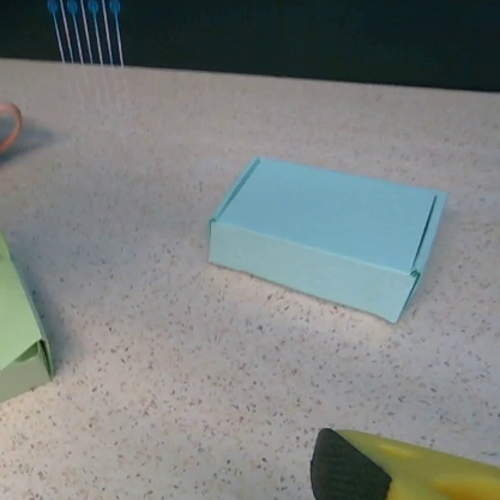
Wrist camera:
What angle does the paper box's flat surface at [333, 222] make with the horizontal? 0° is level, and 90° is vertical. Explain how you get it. Normal (right, down, forward): (0.04, -0.73, -0.68)
Up: (0.05, -0.73, -0.68)
Result: 0°
